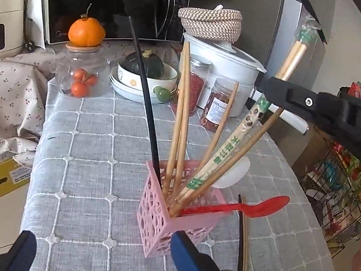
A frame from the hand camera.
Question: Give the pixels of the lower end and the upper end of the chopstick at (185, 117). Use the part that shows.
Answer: (175, 194) and (186, 41)

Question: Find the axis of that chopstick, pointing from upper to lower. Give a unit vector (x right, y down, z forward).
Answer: [-0.11, 0.98, 0.16]

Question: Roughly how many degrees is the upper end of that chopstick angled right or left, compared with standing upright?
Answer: left by 17°

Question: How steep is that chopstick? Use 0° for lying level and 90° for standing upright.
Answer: 62°

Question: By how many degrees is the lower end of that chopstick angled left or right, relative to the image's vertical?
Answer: left by 4°

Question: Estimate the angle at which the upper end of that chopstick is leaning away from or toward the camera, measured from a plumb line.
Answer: away by 24°

